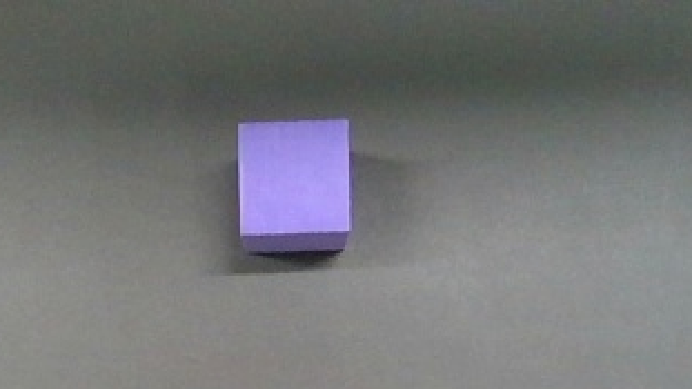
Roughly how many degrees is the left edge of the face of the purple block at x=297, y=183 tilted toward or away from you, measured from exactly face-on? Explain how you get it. Normal (right, down, forward): [0.05, -0.22, -0.97]
Result: 0 degrees
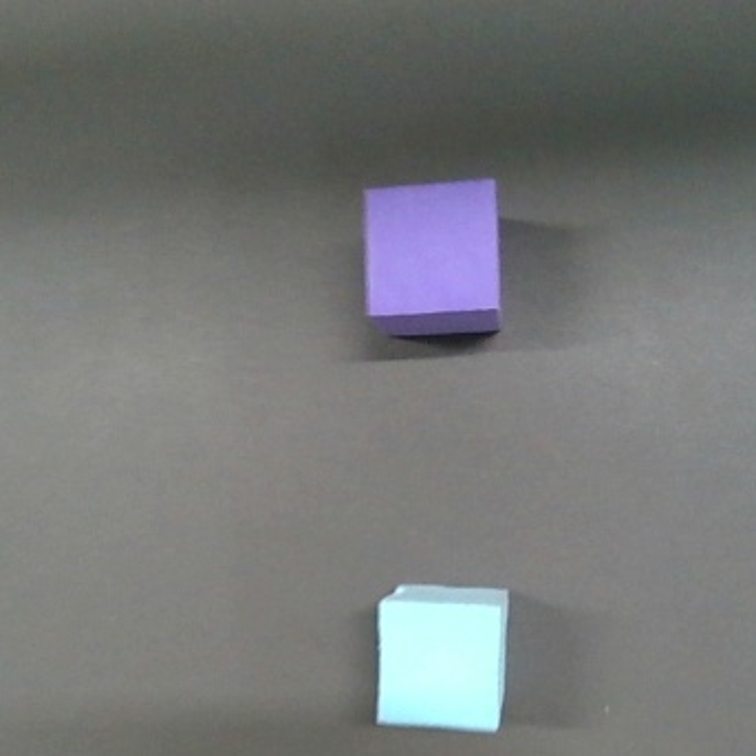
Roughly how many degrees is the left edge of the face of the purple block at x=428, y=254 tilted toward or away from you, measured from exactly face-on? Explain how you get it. Normal (right, down, forward): [-0.17, -0.10, -0.98]
Result: 7 degrees away from me
